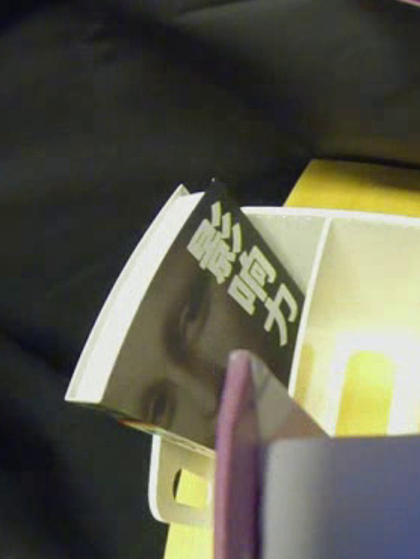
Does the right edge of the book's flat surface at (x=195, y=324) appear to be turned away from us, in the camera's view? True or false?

true

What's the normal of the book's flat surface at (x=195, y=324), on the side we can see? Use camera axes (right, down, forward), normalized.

x=0.80, y=-0.03, z=-0.59

